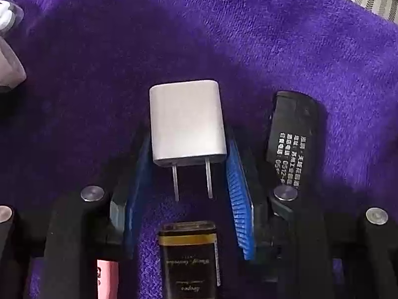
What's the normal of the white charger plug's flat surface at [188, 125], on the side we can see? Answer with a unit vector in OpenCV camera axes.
[-0.03, -0.19, -0.98]
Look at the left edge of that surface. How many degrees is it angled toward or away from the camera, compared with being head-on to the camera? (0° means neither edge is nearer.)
away by 4 deg
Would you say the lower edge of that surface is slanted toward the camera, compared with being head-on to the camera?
yes
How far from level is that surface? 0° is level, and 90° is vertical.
2 deg
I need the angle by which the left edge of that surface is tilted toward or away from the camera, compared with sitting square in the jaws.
away by 4 deg
